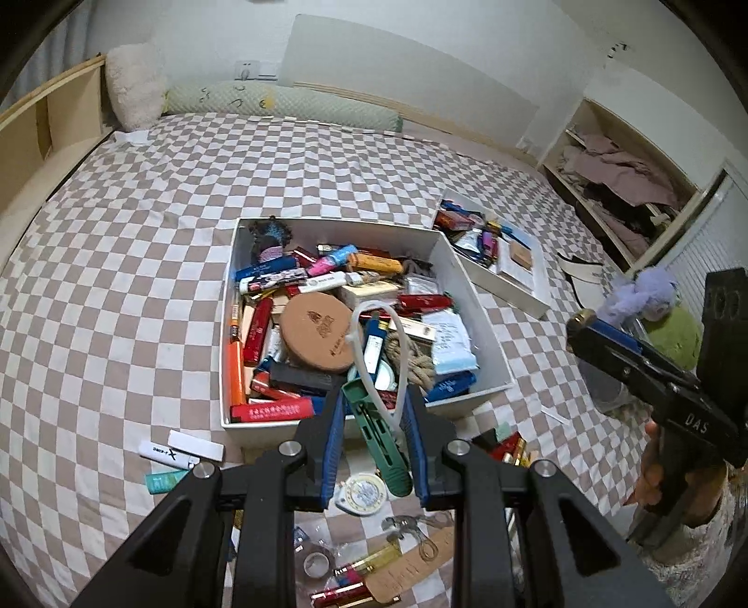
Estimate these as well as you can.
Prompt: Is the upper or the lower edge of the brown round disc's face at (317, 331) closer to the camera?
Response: Lower.

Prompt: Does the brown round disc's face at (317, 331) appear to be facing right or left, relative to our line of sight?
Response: Right.

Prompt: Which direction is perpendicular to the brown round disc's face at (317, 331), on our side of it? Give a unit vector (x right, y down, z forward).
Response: (0.51, -0.57, -0.64)

